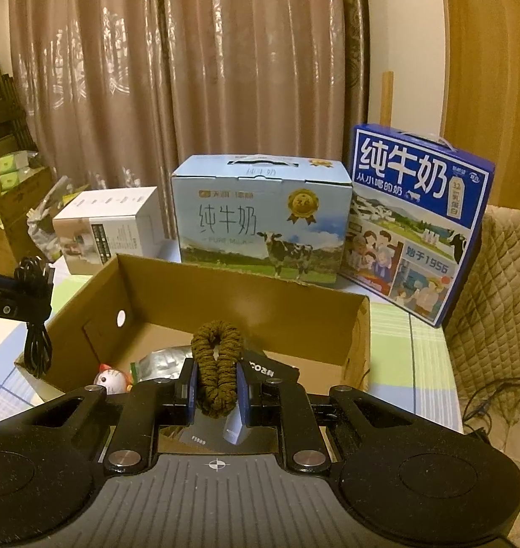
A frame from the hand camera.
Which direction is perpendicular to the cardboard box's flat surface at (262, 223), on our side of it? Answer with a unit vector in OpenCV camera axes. x=-0.10, y=0.58, z=-0.81
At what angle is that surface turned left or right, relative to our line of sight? 6 deg left
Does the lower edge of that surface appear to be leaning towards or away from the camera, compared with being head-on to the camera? Away
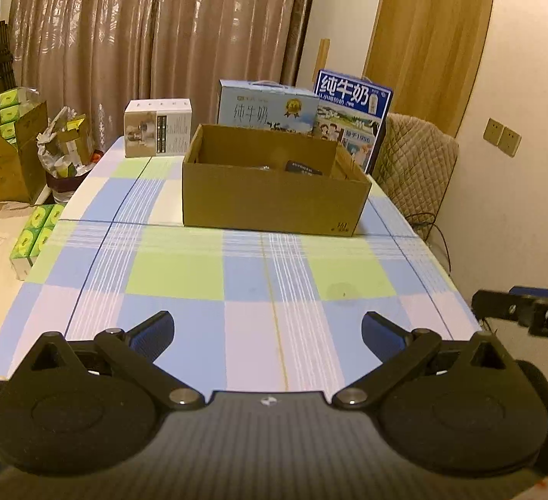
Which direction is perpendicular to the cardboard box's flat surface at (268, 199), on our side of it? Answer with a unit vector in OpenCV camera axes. x=0.10, y=0.68, z=-0.73
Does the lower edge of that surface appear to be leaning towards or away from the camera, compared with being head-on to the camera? Away
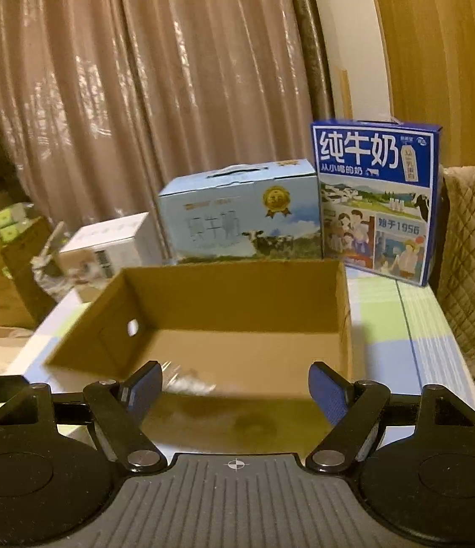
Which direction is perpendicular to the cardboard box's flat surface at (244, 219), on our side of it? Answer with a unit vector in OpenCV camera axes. x=-0.07, y=0.53, z=-0.85
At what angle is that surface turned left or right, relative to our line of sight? 3 deg left
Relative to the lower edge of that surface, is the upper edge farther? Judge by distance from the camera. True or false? False
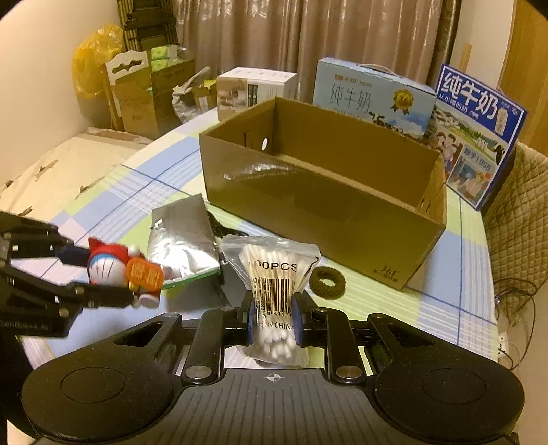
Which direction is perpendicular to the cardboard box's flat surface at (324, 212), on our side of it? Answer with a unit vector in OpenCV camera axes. x=-0.50, y=0.60, z=-0.63
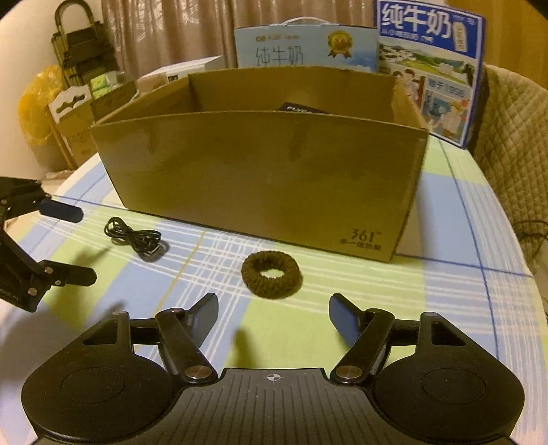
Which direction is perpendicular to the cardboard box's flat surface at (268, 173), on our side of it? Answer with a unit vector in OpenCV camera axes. x=-0.32, y=0.67, z=-0.67
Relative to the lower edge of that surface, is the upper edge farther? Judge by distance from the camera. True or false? False
